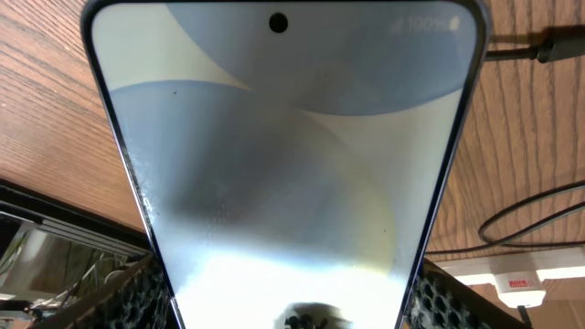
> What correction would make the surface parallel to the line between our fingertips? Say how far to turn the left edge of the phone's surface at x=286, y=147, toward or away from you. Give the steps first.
Normal (right, down, forward): (-0.05, 0.48, -0.87)
Line between the fingertips: (1.00, 0.01, 0.00)
Result: turn it toward me by 3 degrees
